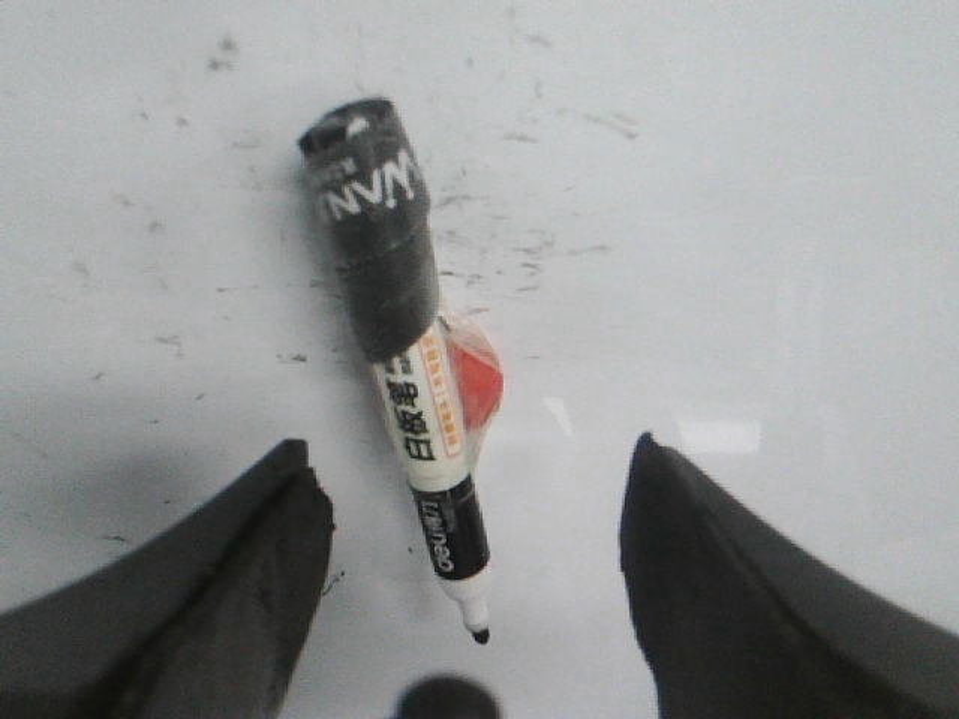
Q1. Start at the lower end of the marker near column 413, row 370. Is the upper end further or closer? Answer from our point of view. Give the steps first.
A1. Ends: upper column 341, row 105; lower column 486, row 642
Axis, lower to upper (right, down, forward): (-0.17, -0.81, -0.56)
Result: closer

